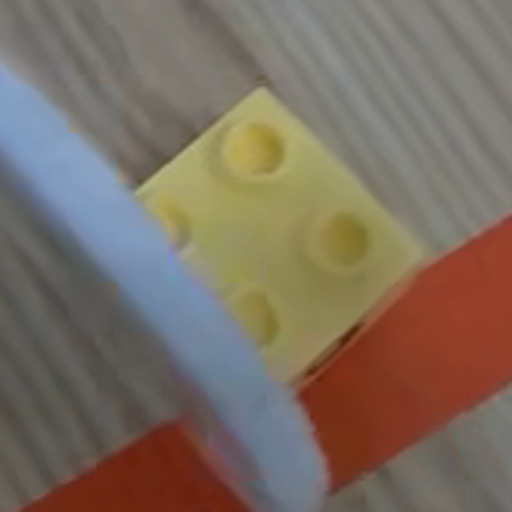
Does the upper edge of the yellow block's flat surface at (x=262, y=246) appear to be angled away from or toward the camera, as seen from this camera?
away
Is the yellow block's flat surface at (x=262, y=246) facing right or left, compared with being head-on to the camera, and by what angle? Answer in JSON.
{"direction": "right", "degrees": 2}
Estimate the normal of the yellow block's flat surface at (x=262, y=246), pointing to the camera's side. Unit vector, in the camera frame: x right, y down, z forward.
(0.02, -0.25, -0.97)
